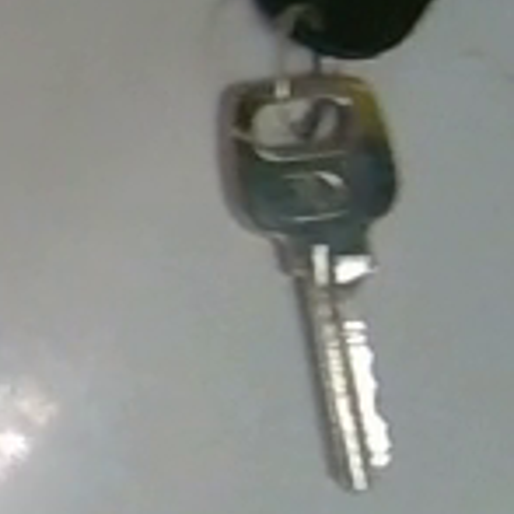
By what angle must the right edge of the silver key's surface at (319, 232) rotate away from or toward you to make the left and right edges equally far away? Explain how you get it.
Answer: Normal (right, down, forward): x=0.68, y=-0.03, z=-0.73
Result: Turn it 45° toward me.
